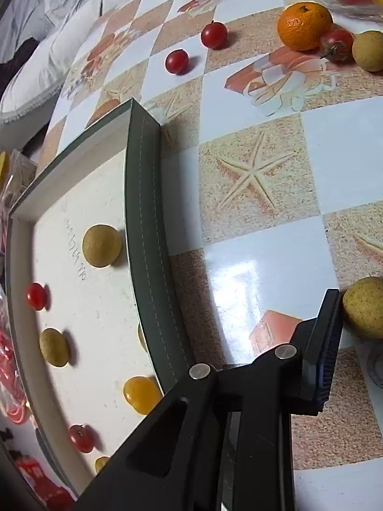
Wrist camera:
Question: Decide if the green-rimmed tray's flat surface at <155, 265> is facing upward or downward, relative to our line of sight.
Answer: Up

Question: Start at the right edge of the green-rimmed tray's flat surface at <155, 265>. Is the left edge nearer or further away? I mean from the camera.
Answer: Nearer

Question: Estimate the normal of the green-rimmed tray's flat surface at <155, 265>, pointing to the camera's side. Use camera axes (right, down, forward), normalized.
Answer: (0.83, -0.31, -0.46)

